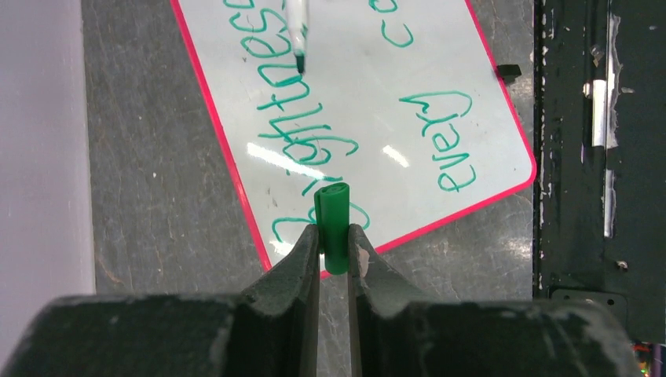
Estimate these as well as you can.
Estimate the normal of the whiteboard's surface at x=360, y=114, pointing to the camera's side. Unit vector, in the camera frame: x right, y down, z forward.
[0.31, -0.19, -0.93]
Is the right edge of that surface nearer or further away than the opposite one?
Further away.
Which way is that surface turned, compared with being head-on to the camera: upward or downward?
Upward.
